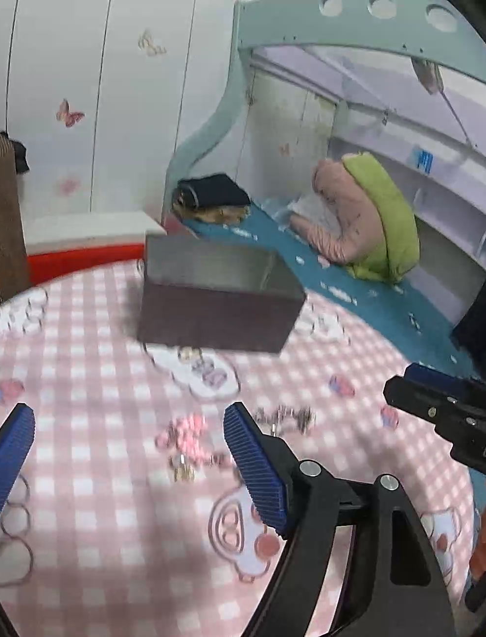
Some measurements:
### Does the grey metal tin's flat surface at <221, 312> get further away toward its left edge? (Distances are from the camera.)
No.

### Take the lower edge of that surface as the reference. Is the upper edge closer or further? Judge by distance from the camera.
Closer.

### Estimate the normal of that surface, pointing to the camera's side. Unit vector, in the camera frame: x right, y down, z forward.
x=0.22, y=0.63, z=-0.75

